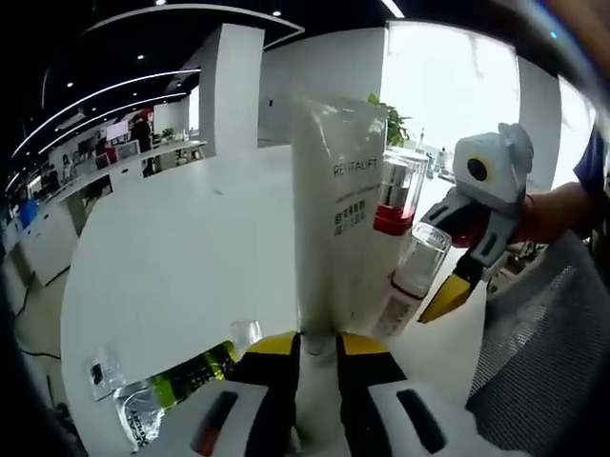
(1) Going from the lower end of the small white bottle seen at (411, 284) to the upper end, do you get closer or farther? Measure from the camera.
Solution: closer
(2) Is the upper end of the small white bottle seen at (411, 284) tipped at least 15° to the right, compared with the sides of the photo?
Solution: yes
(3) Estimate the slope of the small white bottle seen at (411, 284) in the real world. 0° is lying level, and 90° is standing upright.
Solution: 85°
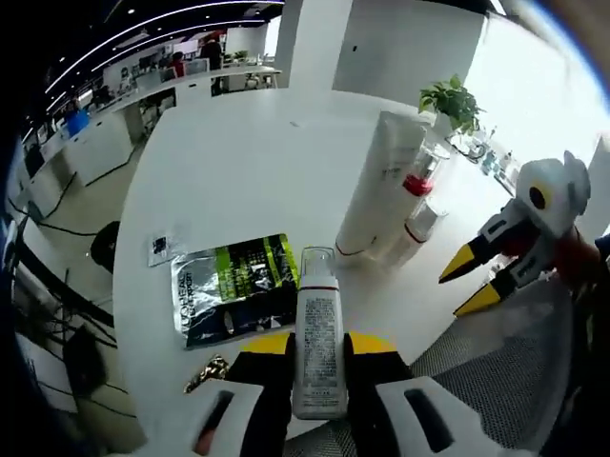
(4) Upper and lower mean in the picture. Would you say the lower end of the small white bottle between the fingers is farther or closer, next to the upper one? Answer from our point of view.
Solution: closer
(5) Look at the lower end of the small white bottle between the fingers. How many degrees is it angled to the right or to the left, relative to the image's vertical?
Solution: right by 1°
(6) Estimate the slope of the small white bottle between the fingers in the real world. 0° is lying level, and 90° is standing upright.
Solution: 17°
